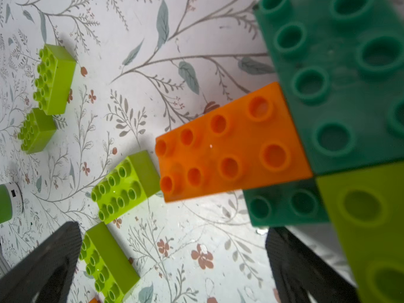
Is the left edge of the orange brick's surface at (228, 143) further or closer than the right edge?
Further
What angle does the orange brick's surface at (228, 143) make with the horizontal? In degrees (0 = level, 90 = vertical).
13°
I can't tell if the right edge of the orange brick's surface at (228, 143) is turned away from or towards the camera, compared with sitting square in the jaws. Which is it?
Towards
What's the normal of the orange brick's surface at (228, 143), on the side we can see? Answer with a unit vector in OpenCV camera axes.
x=-0.53, y=0.01, z=-0.85
